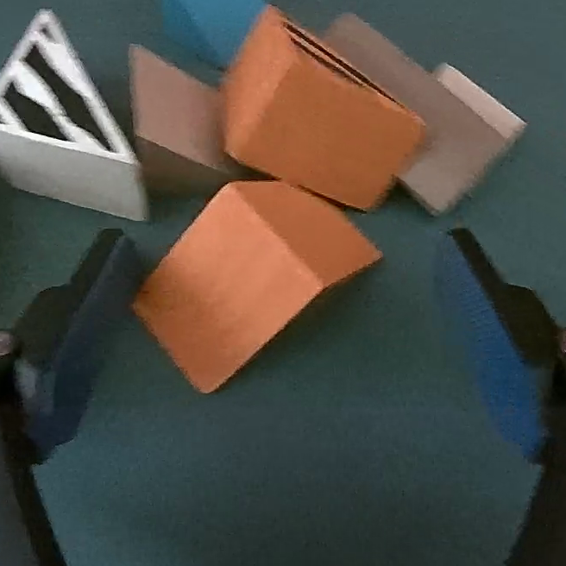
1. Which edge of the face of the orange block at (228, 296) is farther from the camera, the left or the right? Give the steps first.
Normal (right, down, forward): (-0.44, 0.21, -0.87)
Result: Left.
